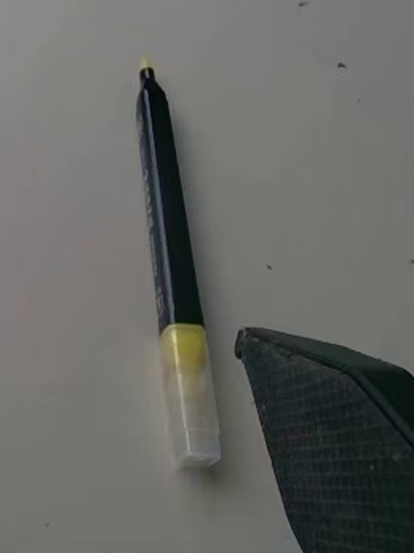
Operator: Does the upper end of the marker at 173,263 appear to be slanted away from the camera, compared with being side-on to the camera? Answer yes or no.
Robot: yes
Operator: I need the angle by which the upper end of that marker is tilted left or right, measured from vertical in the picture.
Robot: 8 degrees left
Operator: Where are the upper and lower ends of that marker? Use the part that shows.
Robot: 145,59 and 199,466
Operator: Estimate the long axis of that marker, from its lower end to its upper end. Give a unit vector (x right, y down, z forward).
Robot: (-0.14, -0.88, 0.46)
